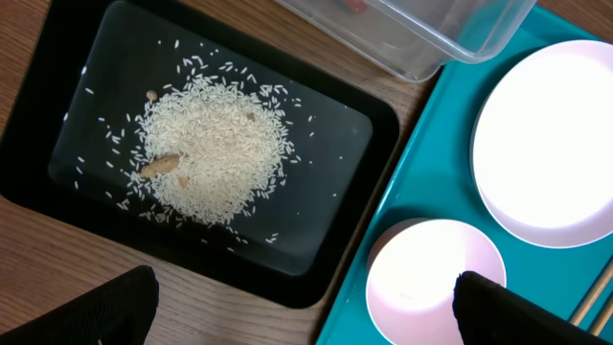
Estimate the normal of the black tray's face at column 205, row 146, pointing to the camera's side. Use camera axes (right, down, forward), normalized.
[0.08, 0.13, -0.99]

